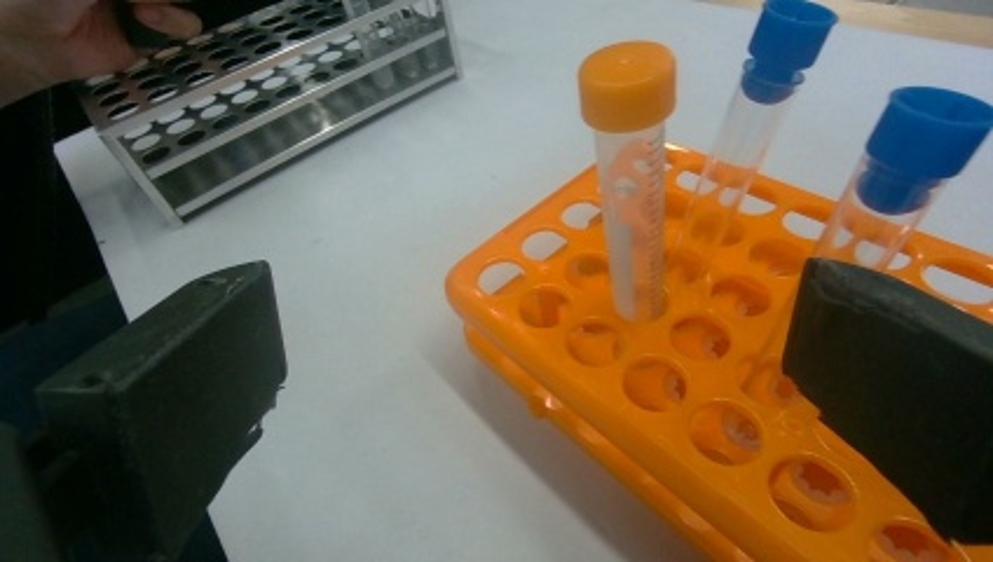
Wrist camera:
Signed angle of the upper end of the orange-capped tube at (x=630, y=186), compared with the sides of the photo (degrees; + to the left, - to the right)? 4
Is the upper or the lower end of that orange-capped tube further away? the lower end
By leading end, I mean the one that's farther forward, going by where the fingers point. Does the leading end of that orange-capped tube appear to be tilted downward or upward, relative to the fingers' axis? downward
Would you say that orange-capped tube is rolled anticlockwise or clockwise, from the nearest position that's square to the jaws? anticlockwise
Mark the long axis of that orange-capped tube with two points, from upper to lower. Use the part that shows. (x=619, y=43) and (x=640, y=319)
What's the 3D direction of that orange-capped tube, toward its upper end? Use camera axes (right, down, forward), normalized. [-0.25, -0.62, -0.74]
